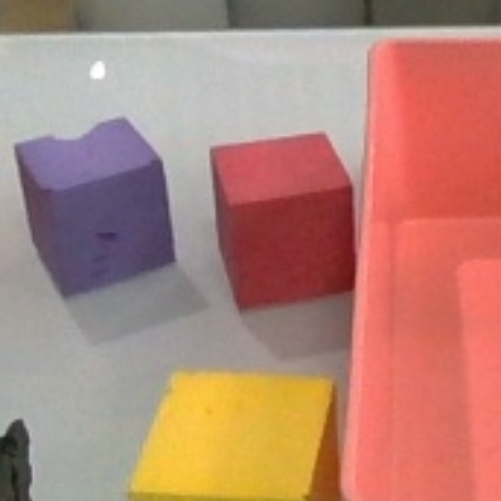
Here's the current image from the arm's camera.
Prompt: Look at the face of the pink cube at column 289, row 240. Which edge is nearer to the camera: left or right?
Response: Left.

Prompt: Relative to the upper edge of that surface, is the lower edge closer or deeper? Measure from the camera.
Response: Deeper.

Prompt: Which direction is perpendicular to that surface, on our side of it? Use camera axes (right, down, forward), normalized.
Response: [0.15, 0.55, -0.82]

